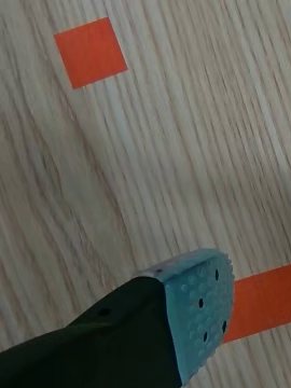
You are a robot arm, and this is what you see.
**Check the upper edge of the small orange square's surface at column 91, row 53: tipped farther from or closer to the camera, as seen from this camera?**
farther

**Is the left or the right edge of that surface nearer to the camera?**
right

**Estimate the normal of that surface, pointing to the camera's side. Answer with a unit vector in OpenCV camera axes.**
(-0.36, -0.16, -0.92)

